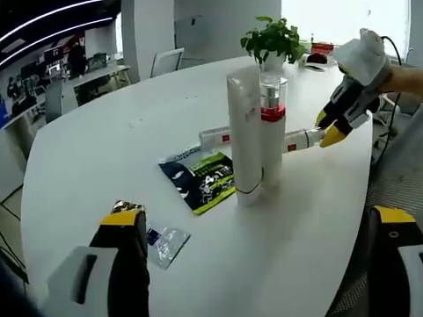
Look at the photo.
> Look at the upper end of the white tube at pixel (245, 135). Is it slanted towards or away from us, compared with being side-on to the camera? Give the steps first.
Ends: upper (244, 66); lower (249, 205)
Axis, lower to upper (right, down, forward): x=-0.13, y=-0.81, z=-0.58
Result: towards
